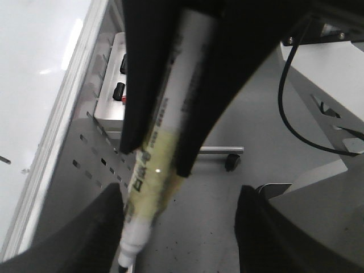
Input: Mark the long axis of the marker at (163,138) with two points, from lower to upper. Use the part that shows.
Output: (123,272) and (200,12)
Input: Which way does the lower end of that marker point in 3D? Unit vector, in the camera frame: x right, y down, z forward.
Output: [-0.28, 0.89, 0.37]
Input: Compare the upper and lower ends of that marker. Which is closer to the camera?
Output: Upper
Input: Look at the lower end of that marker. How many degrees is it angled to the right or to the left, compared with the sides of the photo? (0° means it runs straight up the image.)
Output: 17 deg left
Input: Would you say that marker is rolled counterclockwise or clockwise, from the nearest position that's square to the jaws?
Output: CW
